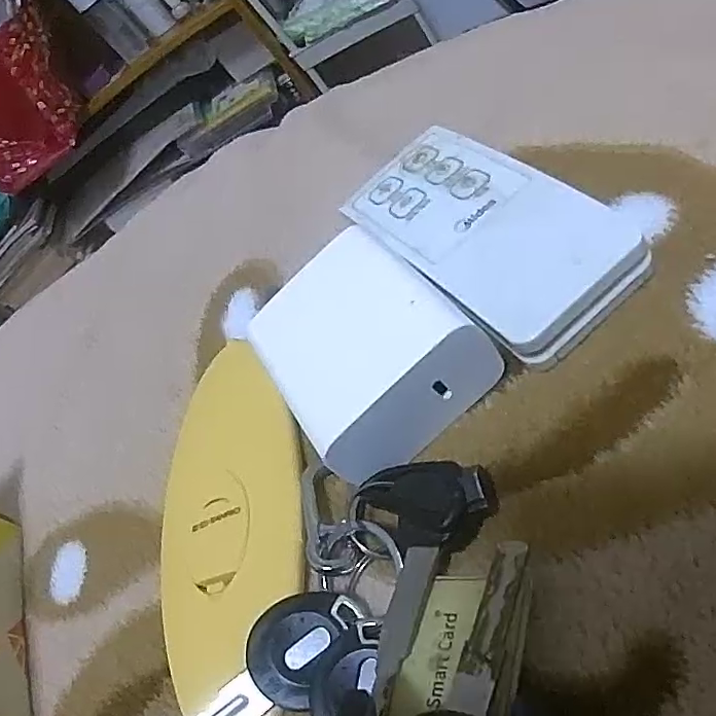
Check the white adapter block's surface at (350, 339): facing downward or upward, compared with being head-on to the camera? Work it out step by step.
Normal (right, down, forward): (-0.53, -0.47, -0.71)
Result: upward

